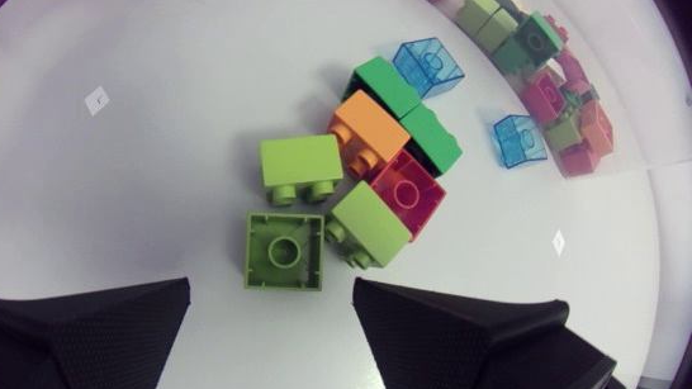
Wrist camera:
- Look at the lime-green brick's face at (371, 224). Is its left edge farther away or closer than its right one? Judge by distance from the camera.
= closer
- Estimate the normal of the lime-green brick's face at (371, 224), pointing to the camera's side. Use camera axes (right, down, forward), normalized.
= (0.26, -0.21, -0.94)
